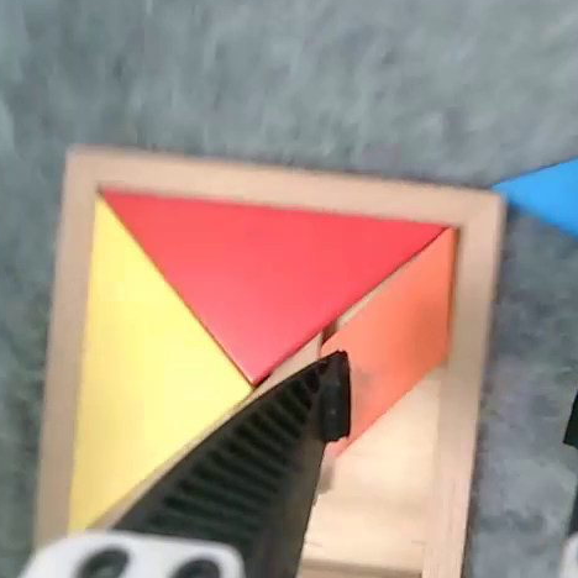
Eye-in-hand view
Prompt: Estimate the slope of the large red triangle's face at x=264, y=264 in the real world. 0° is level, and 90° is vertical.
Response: 3 degrees

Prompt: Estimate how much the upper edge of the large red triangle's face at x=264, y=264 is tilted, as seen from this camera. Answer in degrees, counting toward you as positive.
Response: -3

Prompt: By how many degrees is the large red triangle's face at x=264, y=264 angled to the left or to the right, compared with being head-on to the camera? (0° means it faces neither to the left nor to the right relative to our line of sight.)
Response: to the left by 14 degrees

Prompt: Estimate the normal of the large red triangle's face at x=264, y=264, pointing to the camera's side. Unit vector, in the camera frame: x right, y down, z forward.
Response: (-0.21, 0.00, -0.98)

